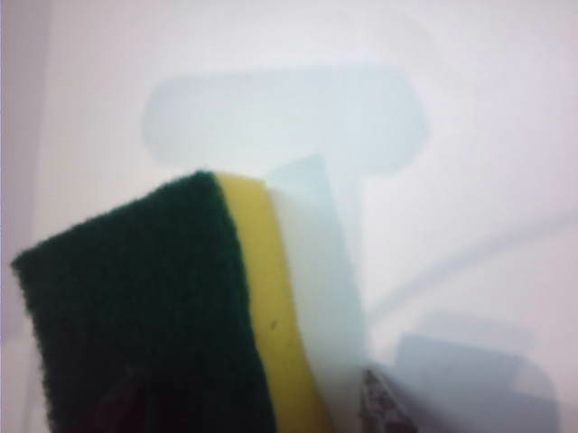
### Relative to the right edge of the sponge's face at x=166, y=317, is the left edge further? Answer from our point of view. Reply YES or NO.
YES

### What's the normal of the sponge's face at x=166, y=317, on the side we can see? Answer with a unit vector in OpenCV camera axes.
(-0.42, 0.00, -0.91)

